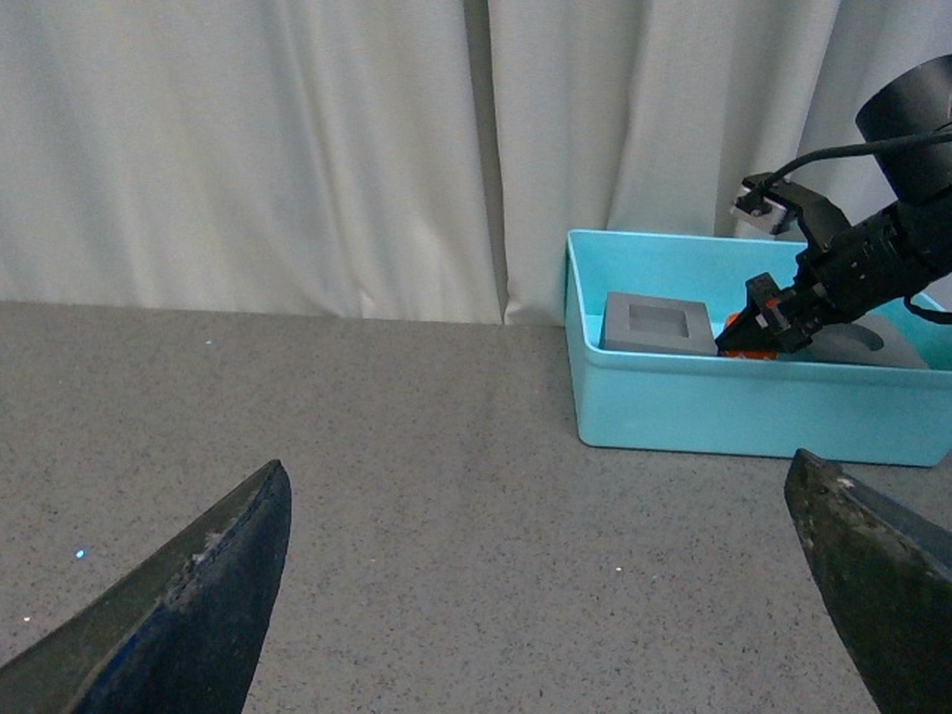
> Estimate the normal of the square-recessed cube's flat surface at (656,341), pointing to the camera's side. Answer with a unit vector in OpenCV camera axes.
x=0.05, y=-0.83, z=-0.55
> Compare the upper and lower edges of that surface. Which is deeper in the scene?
upper
